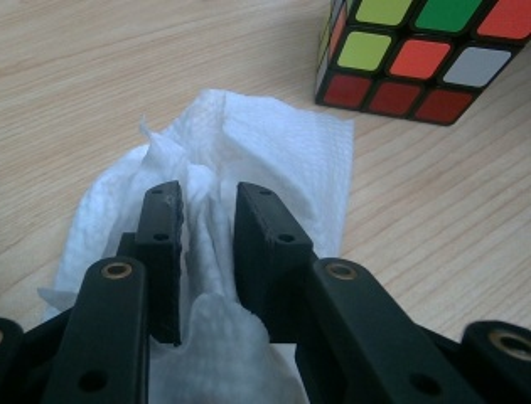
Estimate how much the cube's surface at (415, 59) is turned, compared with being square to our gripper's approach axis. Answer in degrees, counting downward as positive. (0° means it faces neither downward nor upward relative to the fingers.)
41
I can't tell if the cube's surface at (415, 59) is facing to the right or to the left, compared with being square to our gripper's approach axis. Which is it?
Left.
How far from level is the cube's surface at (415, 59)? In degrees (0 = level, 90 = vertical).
89 degrees.
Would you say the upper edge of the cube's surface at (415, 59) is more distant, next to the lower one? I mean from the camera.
No.
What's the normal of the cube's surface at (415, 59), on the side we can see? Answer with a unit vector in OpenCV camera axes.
(-0.14, 0.82, -0.56)
